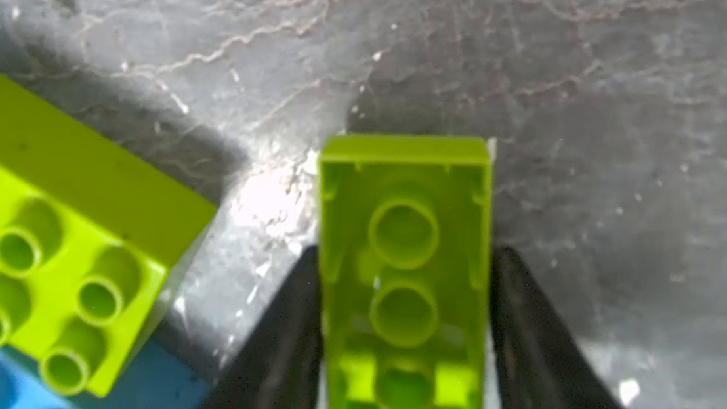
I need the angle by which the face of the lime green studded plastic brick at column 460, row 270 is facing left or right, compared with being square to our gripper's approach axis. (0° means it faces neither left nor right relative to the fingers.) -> 3 deg left
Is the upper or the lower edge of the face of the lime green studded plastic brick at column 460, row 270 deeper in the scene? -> lower
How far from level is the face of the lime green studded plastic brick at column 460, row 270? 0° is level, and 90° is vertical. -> 10 deg
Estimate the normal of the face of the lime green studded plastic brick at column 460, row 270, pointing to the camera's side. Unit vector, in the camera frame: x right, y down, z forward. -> x=-0.14, y=0.36, z=-0.92
